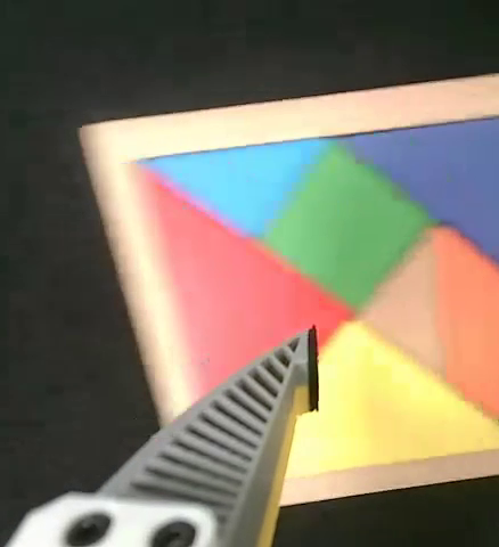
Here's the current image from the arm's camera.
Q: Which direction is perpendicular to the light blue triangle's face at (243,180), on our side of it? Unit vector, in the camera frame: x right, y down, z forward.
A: [-0.10, 0.24, -0.97]
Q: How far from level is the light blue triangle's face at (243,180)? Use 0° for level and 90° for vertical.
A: 1°
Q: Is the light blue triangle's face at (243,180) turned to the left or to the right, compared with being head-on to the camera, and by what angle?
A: left by 6°
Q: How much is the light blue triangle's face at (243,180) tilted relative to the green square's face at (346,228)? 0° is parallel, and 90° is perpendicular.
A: 1°
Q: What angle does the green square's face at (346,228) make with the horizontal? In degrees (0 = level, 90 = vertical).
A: 1°
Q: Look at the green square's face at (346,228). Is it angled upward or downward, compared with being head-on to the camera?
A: down
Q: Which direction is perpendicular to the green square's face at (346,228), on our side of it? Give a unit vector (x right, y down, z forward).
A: [-0.11, 0.26, -0.96]
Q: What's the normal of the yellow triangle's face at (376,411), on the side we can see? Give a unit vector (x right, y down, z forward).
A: [-0.10, 0.27, -0.96]
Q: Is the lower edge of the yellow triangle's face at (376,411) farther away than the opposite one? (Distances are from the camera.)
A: yes
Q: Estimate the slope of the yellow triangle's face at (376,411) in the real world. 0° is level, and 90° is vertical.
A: 1°
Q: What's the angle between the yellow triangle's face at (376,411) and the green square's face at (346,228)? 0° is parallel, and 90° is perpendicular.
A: 1°
